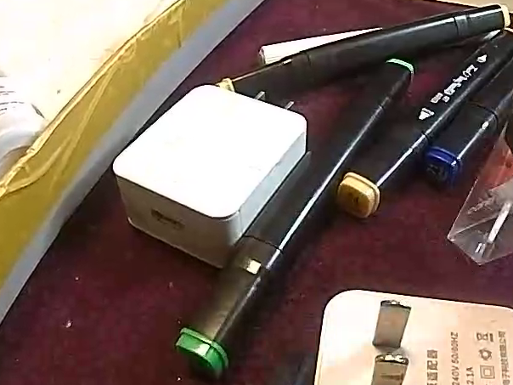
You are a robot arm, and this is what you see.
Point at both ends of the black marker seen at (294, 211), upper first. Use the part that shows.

(407, 62) and (190, 365)

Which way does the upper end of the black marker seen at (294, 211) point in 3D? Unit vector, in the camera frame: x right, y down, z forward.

[0.53, -0.65, 0.55]

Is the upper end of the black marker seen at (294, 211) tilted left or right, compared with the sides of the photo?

Right

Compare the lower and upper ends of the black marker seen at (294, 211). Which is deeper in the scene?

Upper

